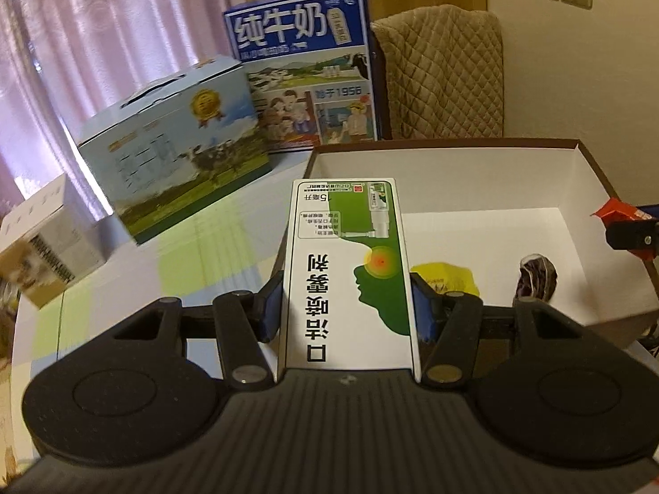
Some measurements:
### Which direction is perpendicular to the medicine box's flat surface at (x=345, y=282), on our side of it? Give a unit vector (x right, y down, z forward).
x=-0.06, y=-0.61, z=-0.79

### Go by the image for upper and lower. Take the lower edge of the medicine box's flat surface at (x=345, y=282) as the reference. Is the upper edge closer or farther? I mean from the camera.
Farther.

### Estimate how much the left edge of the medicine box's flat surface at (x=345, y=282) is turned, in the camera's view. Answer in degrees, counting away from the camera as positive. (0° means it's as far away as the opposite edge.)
1

